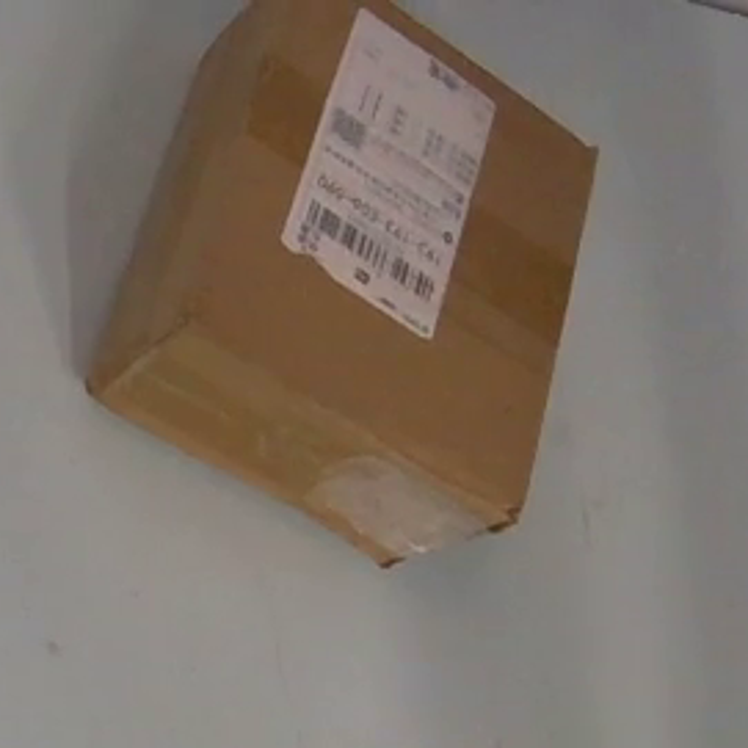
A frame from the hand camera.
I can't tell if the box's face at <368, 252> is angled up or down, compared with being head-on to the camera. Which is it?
up
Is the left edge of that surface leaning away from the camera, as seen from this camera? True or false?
false
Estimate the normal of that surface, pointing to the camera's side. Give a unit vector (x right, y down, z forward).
x=0.64, y=-0.35, z=-0.68
